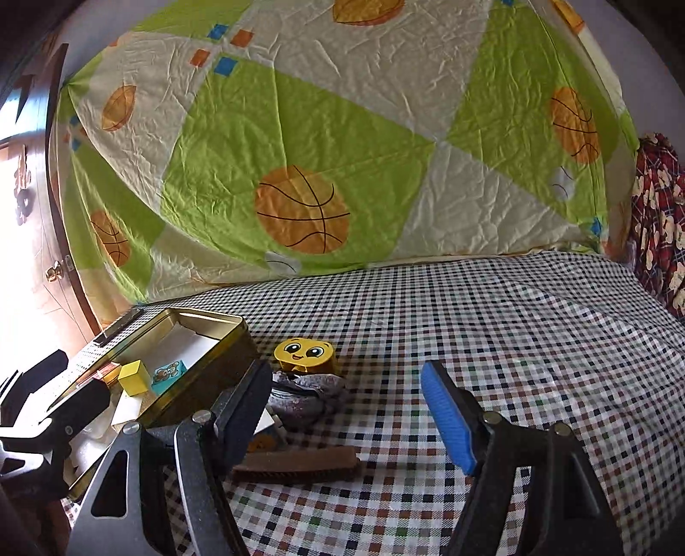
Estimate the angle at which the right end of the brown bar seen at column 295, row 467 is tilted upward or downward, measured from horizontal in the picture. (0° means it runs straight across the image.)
4 degrees up.
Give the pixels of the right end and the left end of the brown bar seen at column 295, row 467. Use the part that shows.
column 360, row 459 and column 231, row 468
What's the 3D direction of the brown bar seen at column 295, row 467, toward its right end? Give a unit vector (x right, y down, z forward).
(0.98, -0.21, -0.01)
